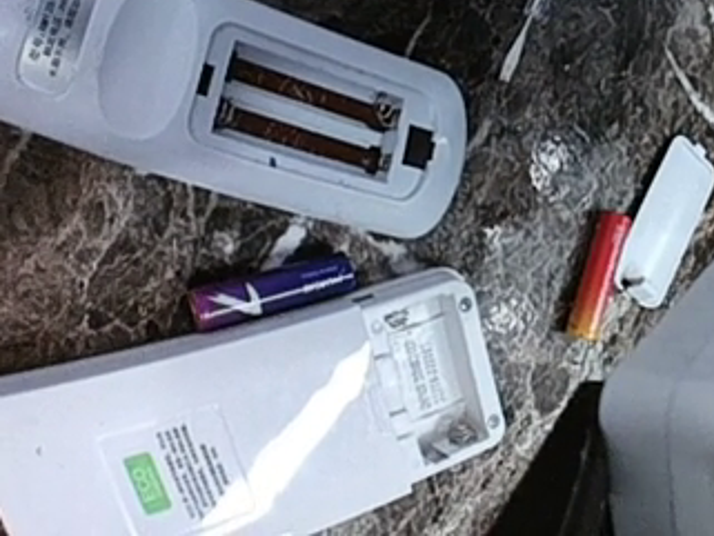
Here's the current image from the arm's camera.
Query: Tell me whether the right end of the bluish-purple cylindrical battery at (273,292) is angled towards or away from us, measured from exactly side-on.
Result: away
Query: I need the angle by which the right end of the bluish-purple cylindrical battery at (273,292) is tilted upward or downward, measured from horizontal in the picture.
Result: 14 degrees up
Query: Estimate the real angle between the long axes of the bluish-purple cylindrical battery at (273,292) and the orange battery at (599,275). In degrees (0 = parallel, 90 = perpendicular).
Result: 57 degrees
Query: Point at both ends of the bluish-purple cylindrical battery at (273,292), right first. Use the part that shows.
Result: (354,270) and (192,312)
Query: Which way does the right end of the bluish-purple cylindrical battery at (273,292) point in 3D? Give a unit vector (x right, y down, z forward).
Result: x=0.89, y=-0.26, z=0.37
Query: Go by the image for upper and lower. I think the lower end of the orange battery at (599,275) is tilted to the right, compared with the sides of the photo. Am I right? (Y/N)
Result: N
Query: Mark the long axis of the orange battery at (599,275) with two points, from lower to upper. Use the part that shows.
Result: (581,339) and (617,212)
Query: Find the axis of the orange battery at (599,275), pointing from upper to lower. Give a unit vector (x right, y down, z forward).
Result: x=-0.34, y=0.94, z=0.01
